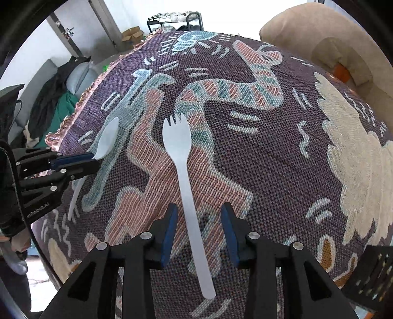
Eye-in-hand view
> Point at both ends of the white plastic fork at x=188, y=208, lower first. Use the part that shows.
x=210, y=299 and x=172, y=114
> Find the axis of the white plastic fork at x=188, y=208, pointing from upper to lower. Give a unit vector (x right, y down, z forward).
x=0.20, y=0.92, z=-0.34
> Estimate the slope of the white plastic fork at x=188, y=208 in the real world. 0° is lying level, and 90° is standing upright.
2°
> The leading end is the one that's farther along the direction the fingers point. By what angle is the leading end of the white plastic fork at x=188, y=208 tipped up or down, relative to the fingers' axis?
up by 58°
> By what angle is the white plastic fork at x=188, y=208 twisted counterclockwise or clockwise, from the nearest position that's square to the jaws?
counterclockwise by 14°
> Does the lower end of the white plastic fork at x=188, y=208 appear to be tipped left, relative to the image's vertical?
no
